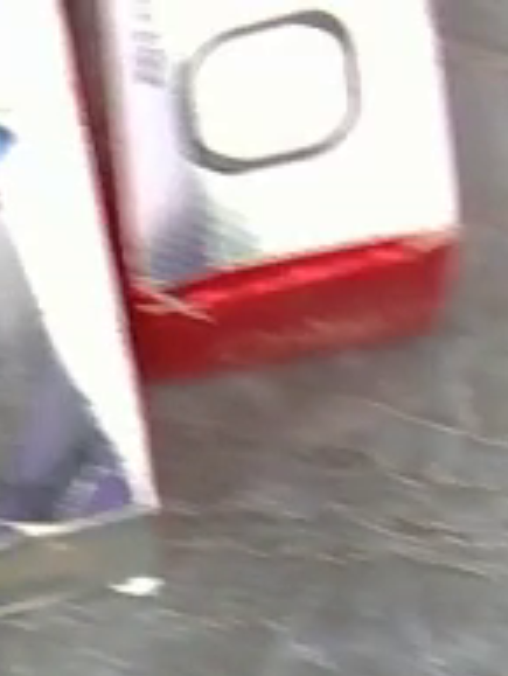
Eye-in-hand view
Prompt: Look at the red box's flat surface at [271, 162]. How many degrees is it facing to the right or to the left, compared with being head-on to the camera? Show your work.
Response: Normal (right, down, forward): (-0.04, -0.37, -0.93)
Result: To the left by 3 degrees.

